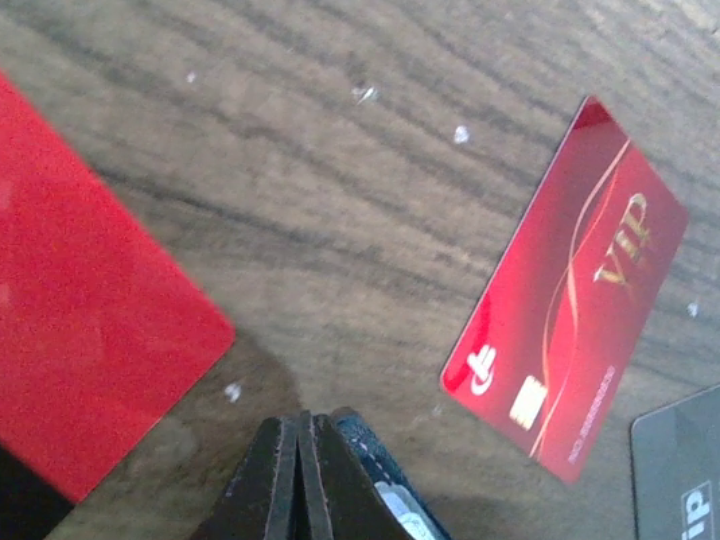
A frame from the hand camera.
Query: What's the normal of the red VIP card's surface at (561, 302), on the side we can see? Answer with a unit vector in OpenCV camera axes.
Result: (0.53, 0.03, -0.85)
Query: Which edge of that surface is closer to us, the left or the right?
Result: left
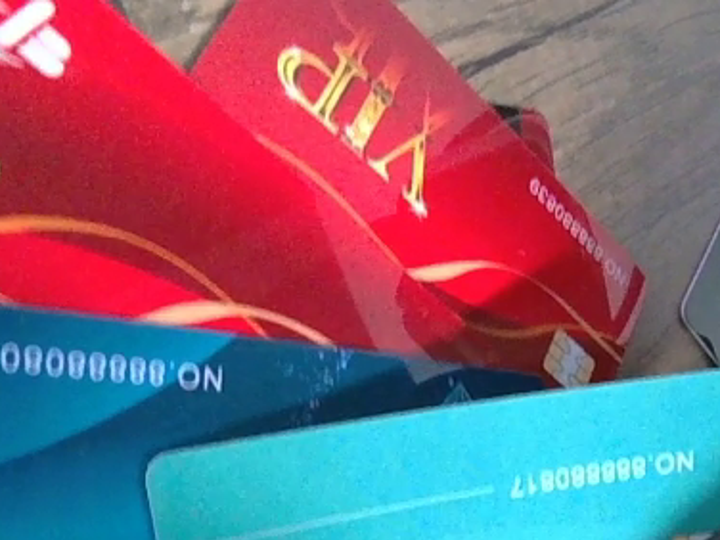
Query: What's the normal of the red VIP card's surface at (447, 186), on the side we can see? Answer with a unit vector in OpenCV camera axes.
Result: (0.54, -0.26, -0.80)
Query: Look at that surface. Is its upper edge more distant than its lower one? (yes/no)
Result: yes
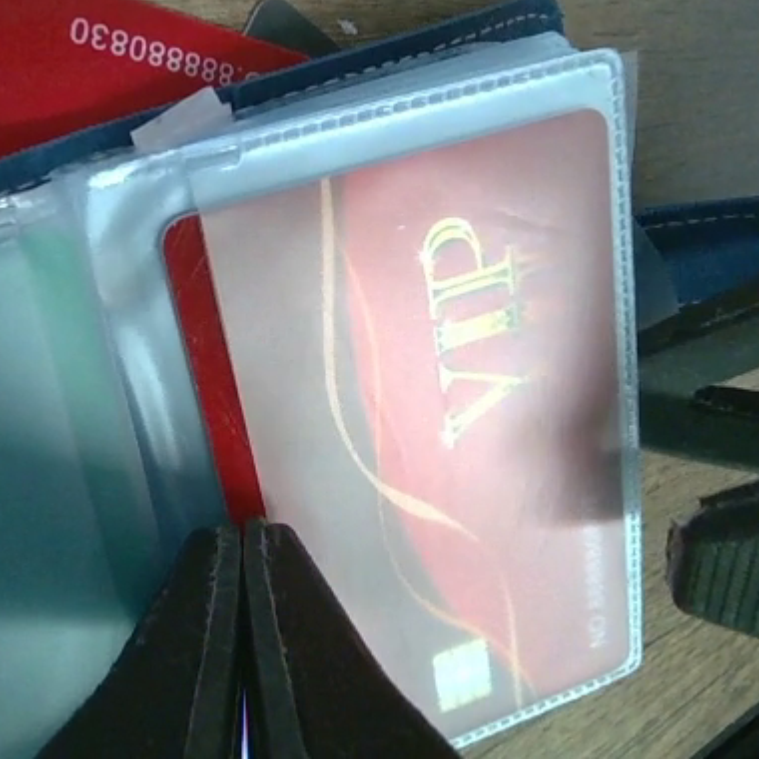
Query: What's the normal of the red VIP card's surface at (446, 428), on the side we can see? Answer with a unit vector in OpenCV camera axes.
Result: (0.46, 0.35, -0.82)
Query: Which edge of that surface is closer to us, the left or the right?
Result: left
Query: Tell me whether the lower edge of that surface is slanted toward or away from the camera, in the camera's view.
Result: away
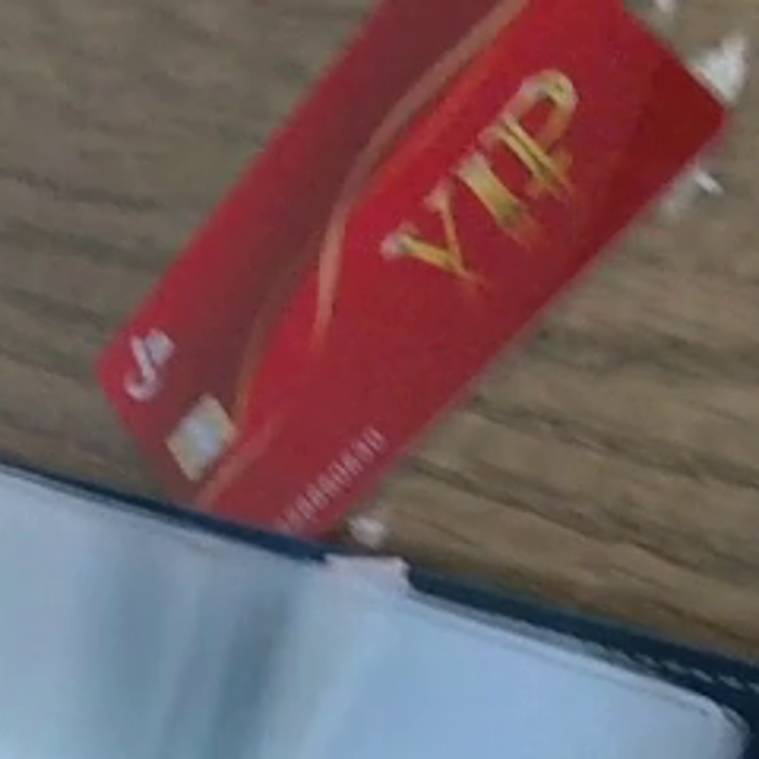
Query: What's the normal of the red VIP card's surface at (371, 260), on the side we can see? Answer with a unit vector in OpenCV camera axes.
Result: (-0.52, -0.27, -0.81)
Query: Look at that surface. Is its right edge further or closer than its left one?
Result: closer
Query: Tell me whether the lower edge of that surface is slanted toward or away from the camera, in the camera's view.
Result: toward
